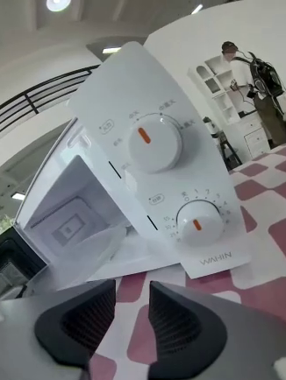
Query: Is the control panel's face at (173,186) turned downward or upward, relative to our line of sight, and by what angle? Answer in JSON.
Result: {"direction": "down", "degrees": 17}
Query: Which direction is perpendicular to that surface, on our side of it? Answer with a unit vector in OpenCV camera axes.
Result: x=-0.21, y=0.31, z=-0.93
